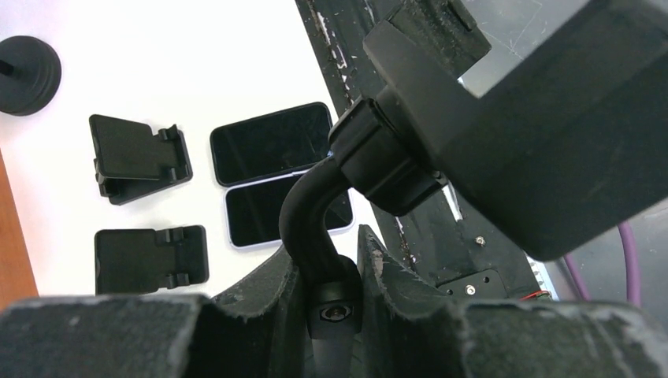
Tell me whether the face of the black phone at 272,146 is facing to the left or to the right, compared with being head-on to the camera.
To the left
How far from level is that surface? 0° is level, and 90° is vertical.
0°
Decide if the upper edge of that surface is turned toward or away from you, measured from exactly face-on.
Away from me
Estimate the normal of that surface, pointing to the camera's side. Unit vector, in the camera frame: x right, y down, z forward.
x=-0.15, y=-0.12, z=-0.98
